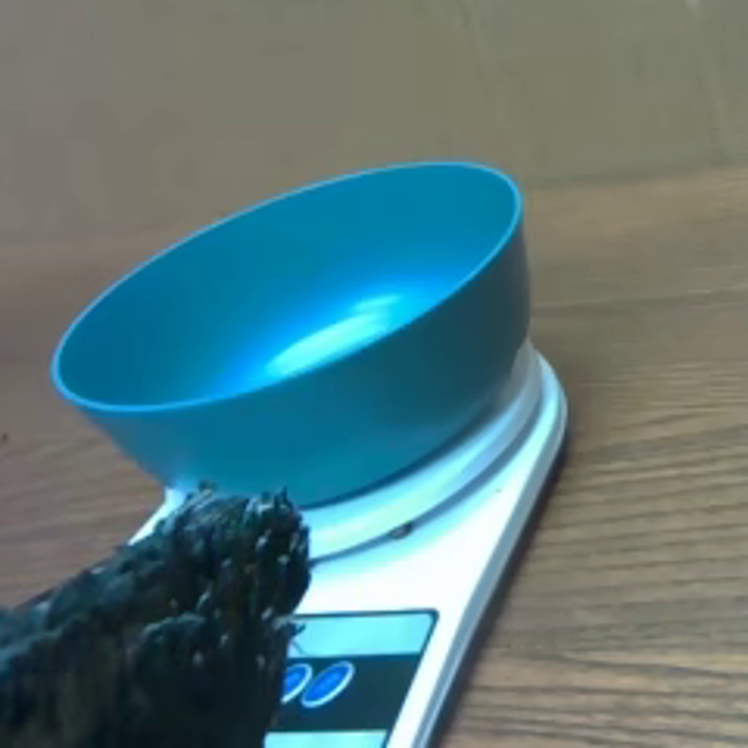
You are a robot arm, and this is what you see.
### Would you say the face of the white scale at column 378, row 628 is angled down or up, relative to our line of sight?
Up

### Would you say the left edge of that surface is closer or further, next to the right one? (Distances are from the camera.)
Further

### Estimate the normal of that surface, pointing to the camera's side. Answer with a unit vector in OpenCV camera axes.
x=-0.37, y=-0.76, z=-0.54

